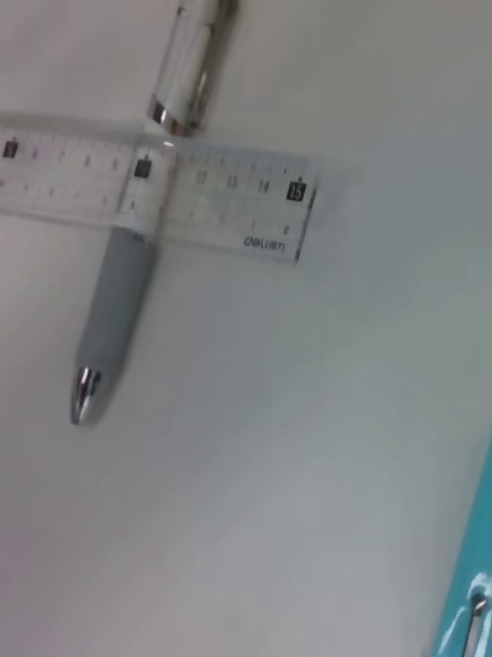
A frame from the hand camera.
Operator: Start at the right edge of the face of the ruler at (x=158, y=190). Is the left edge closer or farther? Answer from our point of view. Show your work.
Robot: Normal (right, down, forward): (-0.56, -0.19, -0.81)
Result: Farther
